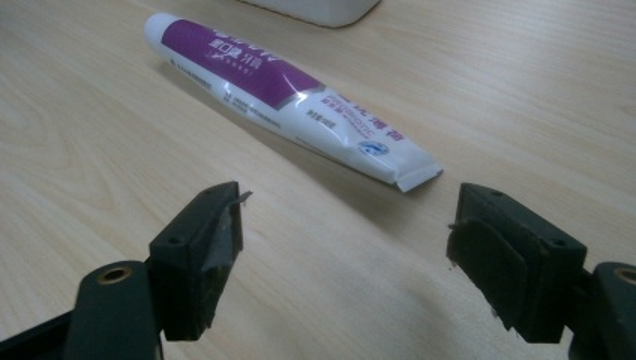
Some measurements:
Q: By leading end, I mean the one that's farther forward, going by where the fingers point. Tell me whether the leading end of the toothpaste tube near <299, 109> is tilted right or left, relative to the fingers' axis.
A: left
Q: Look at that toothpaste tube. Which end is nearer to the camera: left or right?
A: the right end
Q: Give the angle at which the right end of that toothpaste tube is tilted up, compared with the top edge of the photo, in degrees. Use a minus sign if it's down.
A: -30
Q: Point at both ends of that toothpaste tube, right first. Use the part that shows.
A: <432, 184> and <146, 22>
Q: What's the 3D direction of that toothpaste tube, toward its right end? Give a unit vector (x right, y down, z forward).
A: (0.75, 0.51, -0.43)
